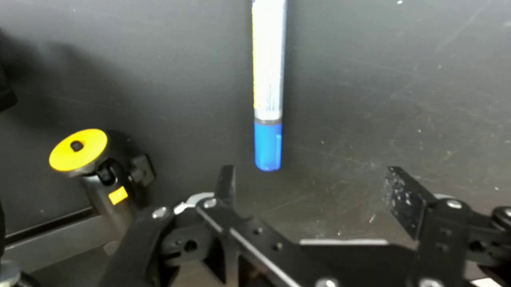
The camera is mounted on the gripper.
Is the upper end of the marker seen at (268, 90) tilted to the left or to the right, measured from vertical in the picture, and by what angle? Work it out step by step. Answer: Ends: upper (268, 0); lower (268, 171)
Result: 0°.
